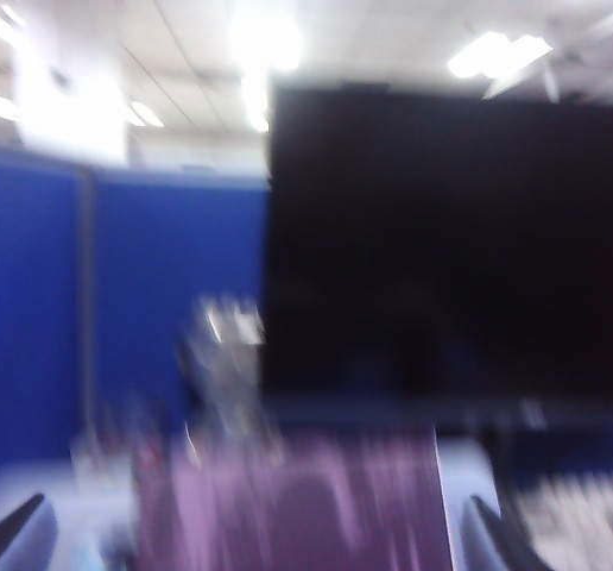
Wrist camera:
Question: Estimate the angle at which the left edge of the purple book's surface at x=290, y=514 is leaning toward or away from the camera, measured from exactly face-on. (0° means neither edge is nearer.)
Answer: toward by 10°

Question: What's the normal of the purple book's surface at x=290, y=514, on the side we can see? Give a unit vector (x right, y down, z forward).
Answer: [0.20, -0.36, -0.91]

